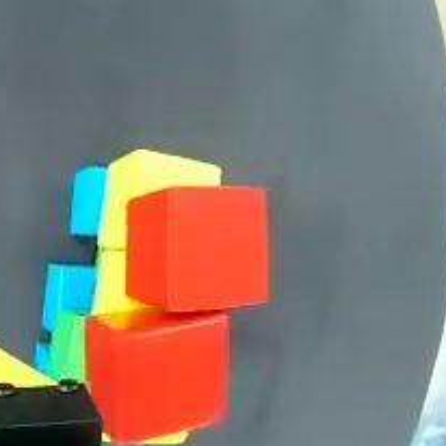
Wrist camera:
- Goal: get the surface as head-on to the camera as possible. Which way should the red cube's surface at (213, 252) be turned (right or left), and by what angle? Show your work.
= Normal (right, down, forward): x=0.52, y=-0.07, z=-0.85
Result: Turn it 30° left.
